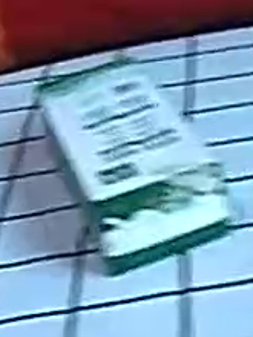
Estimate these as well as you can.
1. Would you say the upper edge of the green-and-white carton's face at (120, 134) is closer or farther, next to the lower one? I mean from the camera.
Farther
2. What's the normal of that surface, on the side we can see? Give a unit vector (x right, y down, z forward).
(-0.20, -0.85, -0.49)
